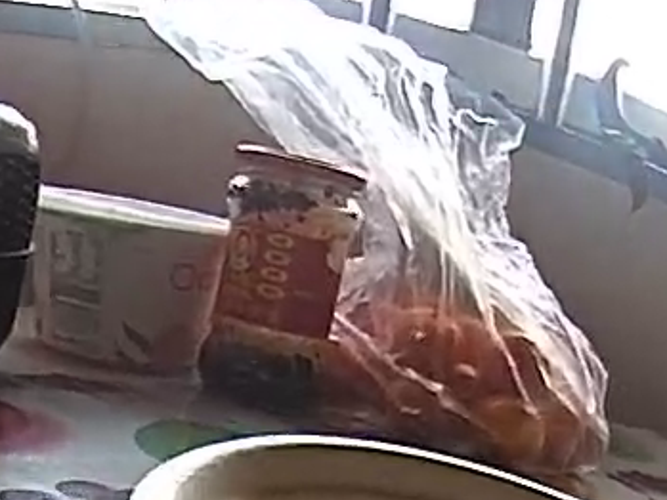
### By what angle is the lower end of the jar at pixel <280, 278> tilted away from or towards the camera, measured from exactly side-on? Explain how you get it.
Ends: lower <249, 400>; upper <310, 157>
Axis, upper to lower (right, down, forward): x=-0.28, y=0.96, z=0.05
Result: Away by 5°

